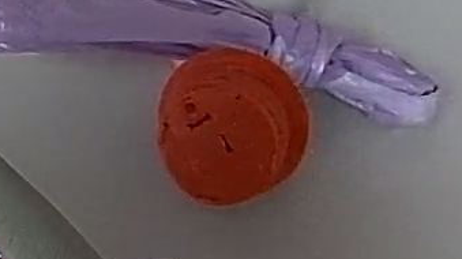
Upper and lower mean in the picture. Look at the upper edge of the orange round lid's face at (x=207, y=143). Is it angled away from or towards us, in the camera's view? Towards
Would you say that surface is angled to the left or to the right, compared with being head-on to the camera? Left
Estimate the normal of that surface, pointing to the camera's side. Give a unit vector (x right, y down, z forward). [-0.15, 0.24, -0.96]
